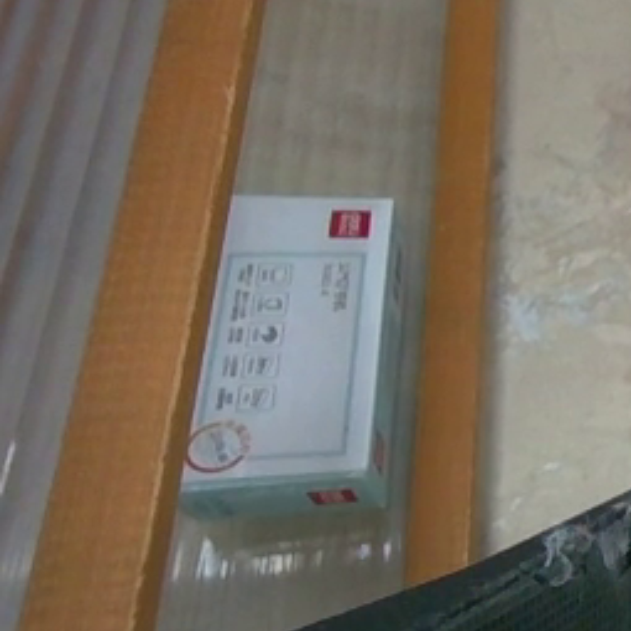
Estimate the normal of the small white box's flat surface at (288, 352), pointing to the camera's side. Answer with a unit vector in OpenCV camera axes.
(-0.22, -0.49, -0.85)
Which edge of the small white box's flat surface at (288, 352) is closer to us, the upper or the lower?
The lower edge
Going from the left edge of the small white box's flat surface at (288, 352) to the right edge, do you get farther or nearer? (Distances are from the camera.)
Nearer
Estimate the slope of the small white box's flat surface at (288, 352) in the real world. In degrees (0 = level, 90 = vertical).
2 degrees
